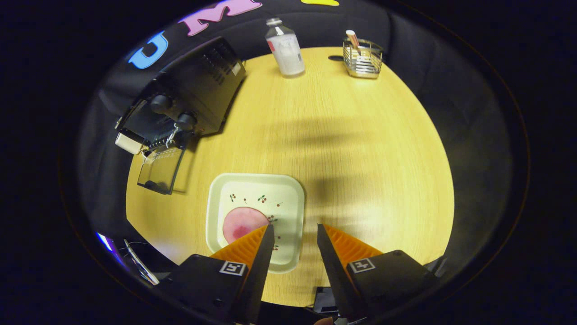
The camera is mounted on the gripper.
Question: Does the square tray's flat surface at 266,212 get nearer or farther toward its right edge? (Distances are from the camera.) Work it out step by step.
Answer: Normal (right, down, forward): [-0.26, -0.29, -0.92]
Result: Nearer

